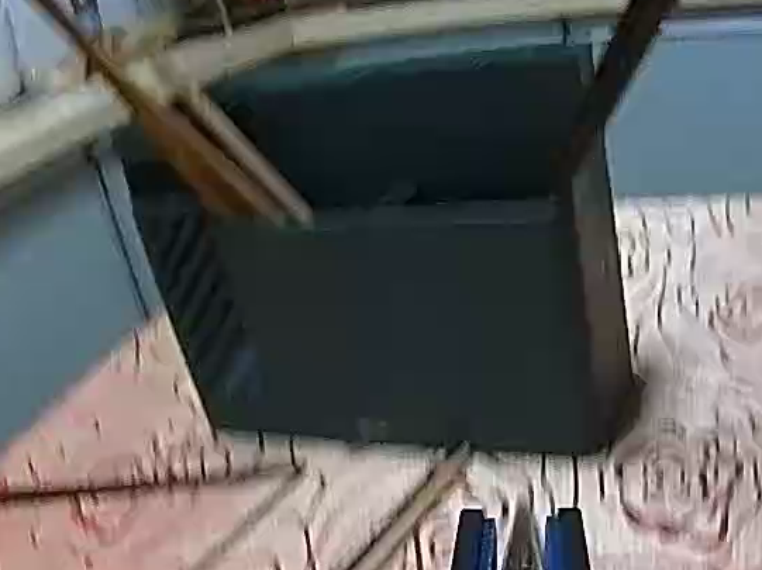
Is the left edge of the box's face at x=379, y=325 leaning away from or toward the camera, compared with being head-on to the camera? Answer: Away.
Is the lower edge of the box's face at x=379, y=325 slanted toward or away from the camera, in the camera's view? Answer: Away.
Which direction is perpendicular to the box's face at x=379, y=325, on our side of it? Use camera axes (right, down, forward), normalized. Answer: x=-0.43, y=0.47, z=-0.77
